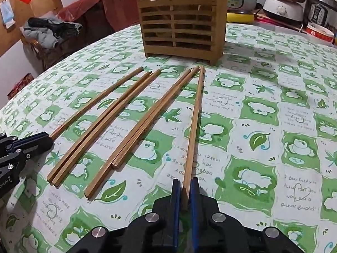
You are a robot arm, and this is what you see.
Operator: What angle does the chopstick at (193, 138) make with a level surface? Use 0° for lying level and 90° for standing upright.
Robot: 0°
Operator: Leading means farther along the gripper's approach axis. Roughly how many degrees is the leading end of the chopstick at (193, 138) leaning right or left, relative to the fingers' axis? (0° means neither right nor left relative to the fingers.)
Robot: 9° right
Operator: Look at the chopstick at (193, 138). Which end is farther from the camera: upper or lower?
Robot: upper
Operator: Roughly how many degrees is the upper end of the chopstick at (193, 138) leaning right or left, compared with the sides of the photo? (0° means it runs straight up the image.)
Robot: 8° right
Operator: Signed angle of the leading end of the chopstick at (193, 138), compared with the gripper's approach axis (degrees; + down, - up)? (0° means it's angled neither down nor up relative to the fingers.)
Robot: -36
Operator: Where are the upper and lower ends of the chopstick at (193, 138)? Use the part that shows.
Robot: (202, 66) and (182, 209)
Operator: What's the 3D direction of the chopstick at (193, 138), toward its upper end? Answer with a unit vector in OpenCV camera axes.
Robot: [0.20, -0.71, 0.67]
